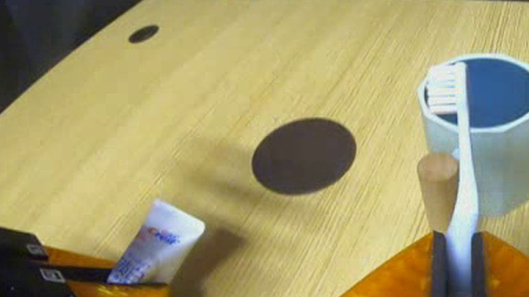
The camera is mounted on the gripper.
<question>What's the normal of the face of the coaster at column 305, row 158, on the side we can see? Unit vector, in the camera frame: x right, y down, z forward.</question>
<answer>[-0.36, -0.64, -0.67]</answer>
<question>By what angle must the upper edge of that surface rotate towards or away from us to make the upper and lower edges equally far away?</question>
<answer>Turn it 41° towards us</answer>
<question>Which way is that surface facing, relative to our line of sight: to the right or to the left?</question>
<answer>Left</answer>
